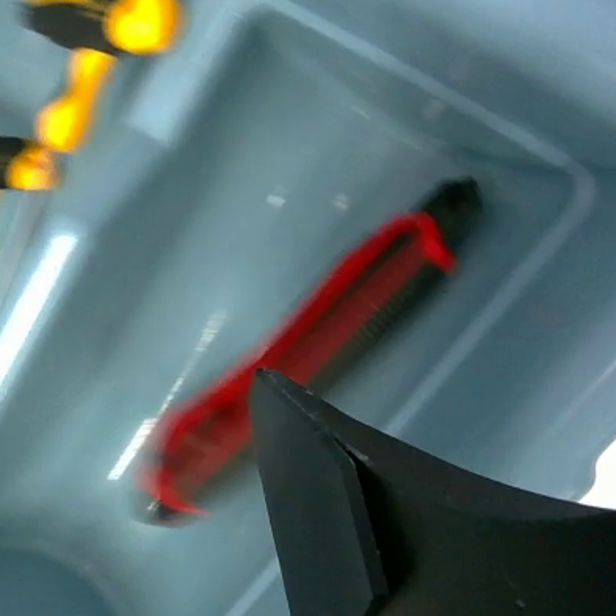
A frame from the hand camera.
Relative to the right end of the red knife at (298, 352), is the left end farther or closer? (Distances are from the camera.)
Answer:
Farther.
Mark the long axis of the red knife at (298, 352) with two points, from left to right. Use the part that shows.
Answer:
(131, 498) and (481, 188)
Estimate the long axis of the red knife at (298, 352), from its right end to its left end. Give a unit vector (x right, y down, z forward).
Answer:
(-0.72, 0.68, 0.13)
